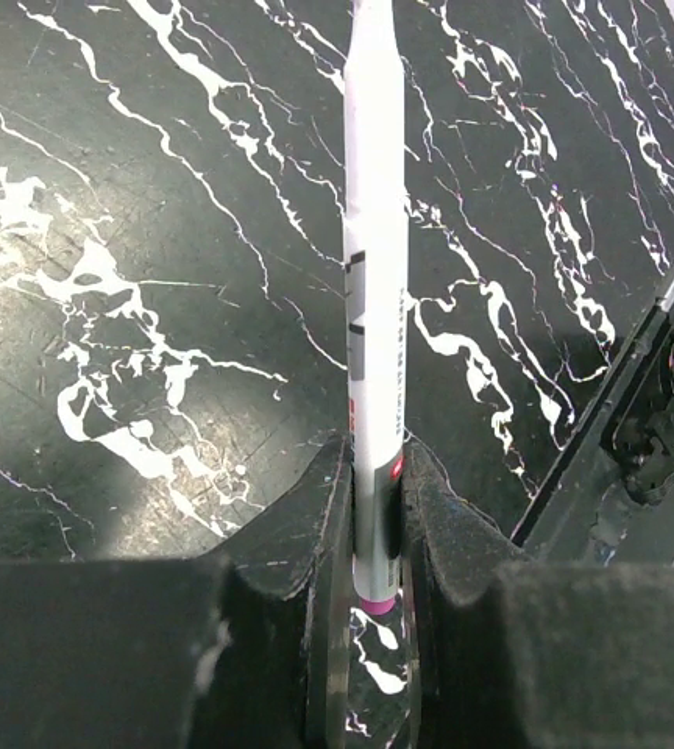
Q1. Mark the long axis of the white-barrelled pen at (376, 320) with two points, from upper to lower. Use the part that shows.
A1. (378, 0) and (374, 614)

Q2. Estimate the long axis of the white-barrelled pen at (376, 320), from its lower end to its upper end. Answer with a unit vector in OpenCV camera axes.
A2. x=-0.03, y=-0.84, z=-0.54

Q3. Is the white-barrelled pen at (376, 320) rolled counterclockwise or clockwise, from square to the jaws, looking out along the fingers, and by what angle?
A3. 1° clockwise

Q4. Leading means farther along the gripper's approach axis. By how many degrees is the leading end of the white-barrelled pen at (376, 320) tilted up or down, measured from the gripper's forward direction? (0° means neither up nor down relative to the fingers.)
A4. 73° up

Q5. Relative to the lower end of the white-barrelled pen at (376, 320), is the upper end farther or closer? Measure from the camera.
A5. closer

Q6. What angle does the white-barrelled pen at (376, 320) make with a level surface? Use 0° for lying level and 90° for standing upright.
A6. 32°

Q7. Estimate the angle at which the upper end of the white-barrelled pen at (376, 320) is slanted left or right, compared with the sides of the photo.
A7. 0°

